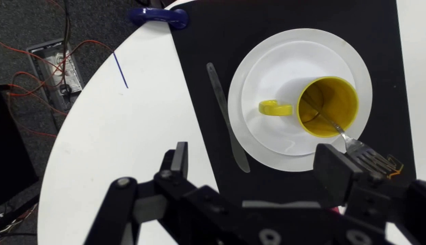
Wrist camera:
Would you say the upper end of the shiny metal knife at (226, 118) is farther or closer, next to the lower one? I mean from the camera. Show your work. Ends: upper (208, 62); lower (245, 173)
Axis, lower to upper (right, down, forward): (-0.32, -0.92, -0.22)
Result: closer
